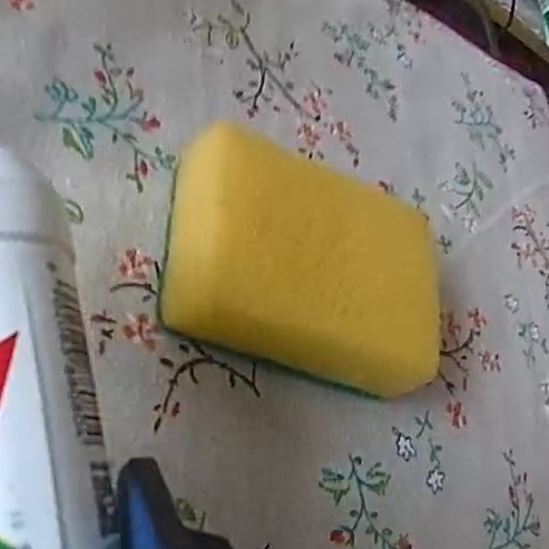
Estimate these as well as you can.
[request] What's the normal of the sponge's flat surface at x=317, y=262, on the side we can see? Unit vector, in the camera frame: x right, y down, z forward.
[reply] x=0.54, y=-0.36, z=-0.76
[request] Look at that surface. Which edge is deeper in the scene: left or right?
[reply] Right
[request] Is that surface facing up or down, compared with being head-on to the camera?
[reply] Up
